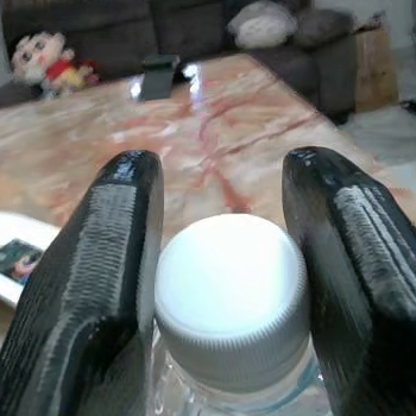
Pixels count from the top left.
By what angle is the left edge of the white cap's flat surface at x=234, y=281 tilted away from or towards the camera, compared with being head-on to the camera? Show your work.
Normal (right, down, forward): x=-0.15, y=-0.68, z=-0.71
Result: Away from the camera by 8°.
